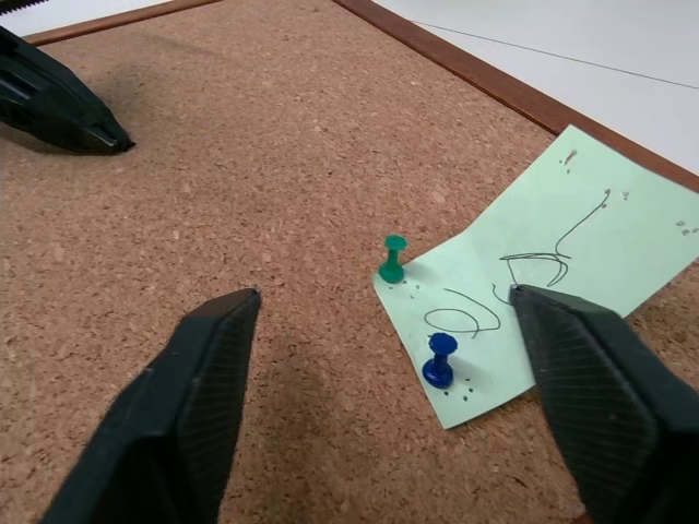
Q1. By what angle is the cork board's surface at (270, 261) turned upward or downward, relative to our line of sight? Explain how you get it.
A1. Normal (right, down, forward): x=-0.05, y=-0.65, z=-0.75
Result: Up by 42°.

